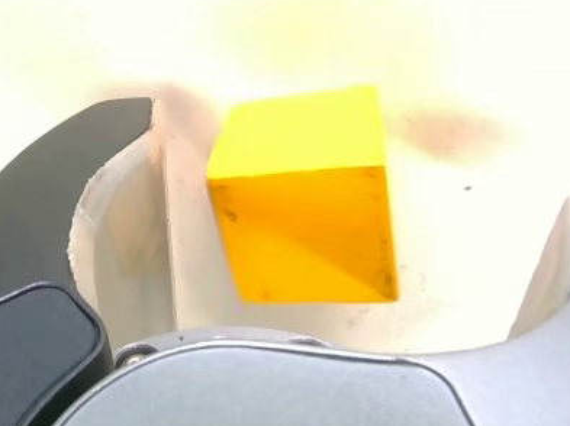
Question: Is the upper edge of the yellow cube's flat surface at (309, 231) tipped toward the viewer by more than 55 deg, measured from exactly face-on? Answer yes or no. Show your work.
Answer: Normal (right, down, forward): (-0.09, 0.58, -0.81)
Result: no

